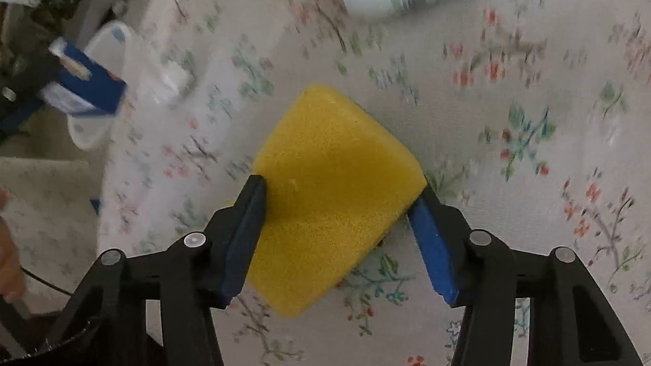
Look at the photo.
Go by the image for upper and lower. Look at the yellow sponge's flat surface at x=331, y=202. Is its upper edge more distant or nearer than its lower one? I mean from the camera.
Nearer.
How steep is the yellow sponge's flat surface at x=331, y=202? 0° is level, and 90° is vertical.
11 deg.
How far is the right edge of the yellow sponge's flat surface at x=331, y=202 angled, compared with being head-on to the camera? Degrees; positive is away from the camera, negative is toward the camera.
-17
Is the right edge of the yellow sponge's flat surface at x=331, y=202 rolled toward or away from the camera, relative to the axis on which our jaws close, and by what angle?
Toward the camera by 16 deg.
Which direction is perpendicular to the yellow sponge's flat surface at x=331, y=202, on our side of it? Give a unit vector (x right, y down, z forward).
[-0.31, 0.13, -0.94]
